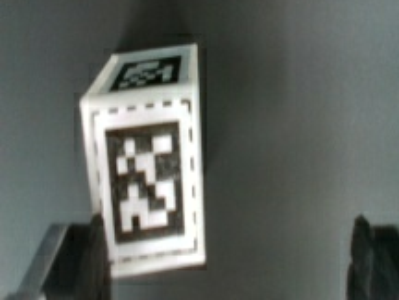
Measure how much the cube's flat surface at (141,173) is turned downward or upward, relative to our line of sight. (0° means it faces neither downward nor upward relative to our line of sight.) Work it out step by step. Normal (right, down, forward): (-0.02, 0.42, -0.91)
Result: downward by 28°
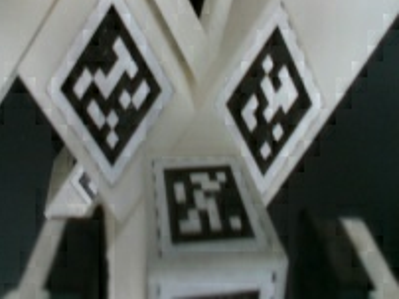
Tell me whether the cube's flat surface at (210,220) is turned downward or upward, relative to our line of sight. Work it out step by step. Normal (right, down, forward): (0.08, -0.88, -0.46)
Result: upward
